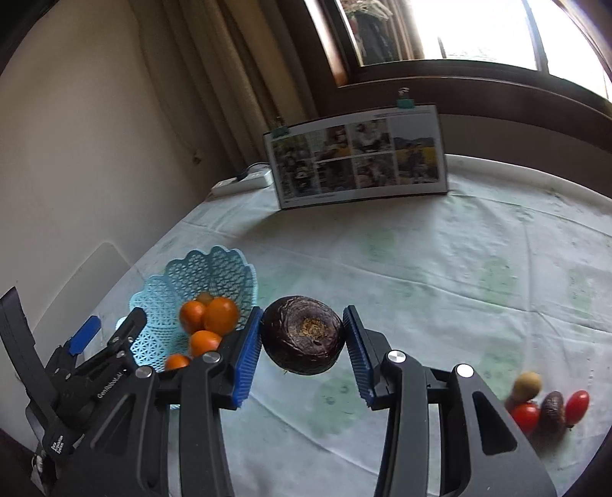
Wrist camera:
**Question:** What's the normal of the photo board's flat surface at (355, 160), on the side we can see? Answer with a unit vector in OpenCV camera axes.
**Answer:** x=-0.33, y=0.40, z=-0.85

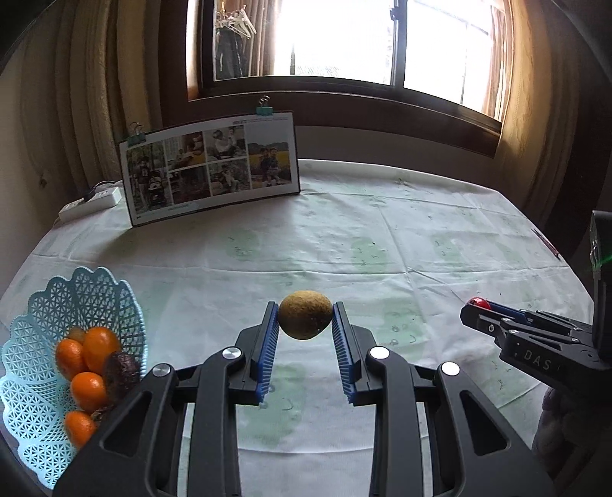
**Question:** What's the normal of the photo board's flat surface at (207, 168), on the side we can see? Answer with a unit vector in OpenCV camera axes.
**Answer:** x=0.36, y=0.33, z=-0.88

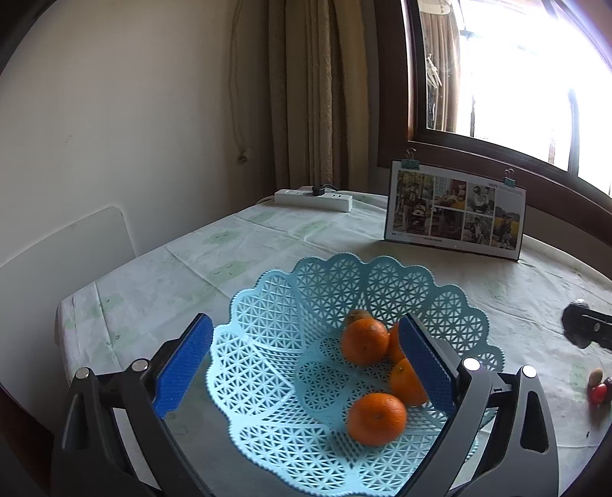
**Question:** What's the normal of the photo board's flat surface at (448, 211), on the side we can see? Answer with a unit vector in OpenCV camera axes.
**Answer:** x=-0.28, y=0.16, z=-0.95

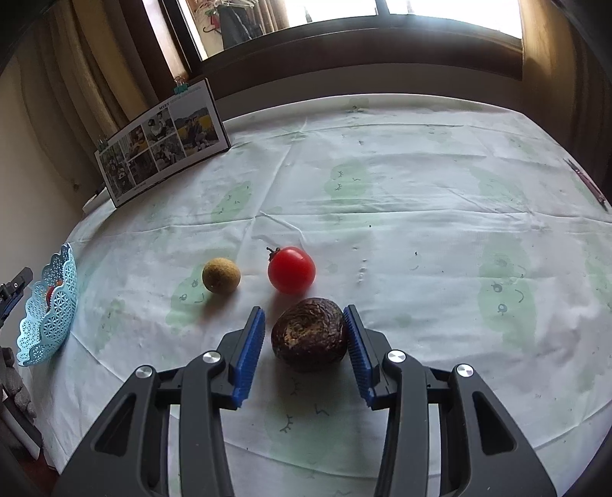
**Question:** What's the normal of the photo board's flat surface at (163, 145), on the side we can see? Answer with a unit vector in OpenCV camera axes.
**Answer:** x=0.09, y=0.48, z=-0.87

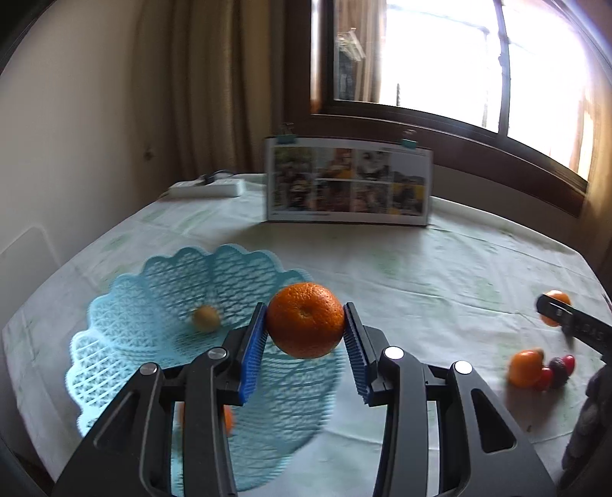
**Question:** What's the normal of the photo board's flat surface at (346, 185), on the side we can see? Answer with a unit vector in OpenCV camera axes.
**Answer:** x=-0.01, y=0.27, z=-0.96

